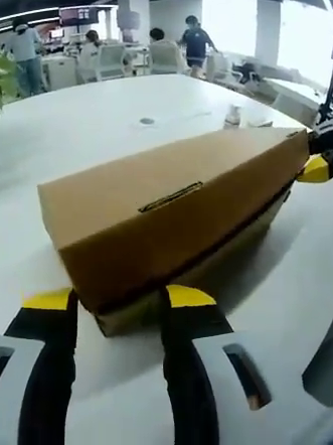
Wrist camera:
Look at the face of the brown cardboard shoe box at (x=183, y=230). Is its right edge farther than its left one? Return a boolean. true
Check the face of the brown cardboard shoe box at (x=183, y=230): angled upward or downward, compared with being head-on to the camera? down
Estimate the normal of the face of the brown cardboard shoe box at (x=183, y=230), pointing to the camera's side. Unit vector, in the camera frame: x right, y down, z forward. [0.61, 0.29, -0.74]
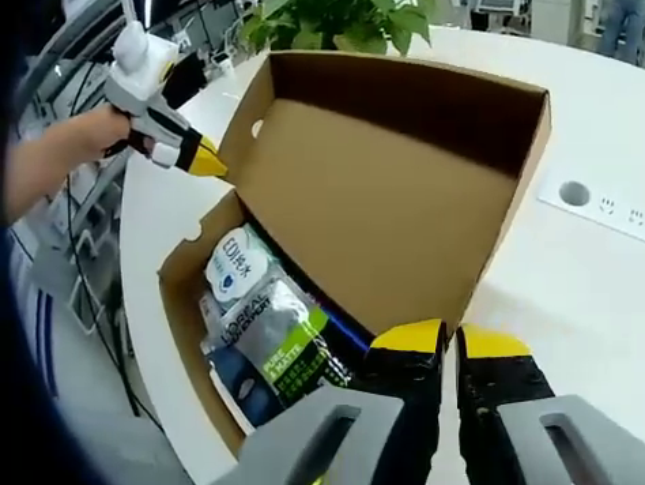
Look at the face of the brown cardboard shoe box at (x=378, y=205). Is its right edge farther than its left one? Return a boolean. false
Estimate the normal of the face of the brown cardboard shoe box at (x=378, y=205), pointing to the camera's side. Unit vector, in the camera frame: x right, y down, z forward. [-0.70, -0.10, -0.71]
